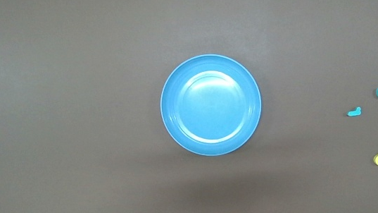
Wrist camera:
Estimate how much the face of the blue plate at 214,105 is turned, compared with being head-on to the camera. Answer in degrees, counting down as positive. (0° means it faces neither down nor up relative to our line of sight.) 2
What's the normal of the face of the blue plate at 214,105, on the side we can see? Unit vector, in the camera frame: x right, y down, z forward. (-0.13, 0.05, -0.99)
